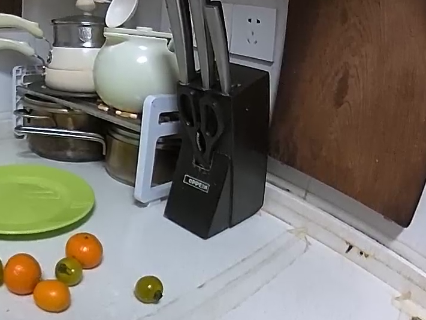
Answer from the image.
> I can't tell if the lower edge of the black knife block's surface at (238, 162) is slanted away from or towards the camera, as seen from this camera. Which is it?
away
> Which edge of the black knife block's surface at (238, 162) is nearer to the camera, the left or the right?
left
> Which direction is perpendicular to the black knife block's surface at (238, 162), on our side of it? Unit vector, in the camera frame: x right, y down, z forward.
x=0.81, y=0.32, z=-0.50
